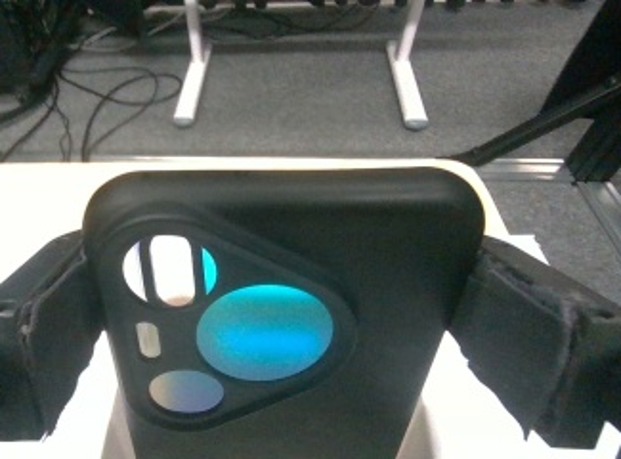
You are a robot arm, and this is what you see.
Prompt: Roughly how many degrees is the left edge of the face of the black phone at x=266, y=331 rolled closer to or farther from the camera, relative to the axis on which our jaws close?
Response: 1 degree closer

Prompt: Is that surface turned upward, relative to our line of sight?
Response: no

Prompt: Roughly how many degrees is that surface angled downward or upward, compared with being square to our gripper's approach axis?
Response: 7 degrees down

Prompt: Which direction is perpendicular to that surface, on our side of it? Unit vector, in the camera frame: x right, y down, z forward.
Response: [0.18, 0.42, -0.89]

